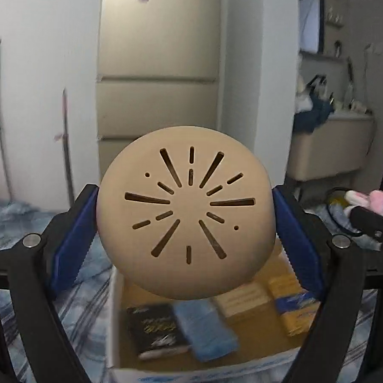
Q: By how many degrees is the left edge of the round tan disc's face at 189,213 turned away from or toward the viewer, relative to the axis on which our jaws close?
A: 1 degree toward the viewer.
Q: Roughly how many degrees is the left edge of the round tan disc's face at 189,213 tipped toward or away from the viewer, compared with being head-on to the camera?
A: 3 degrees toward the viewer.
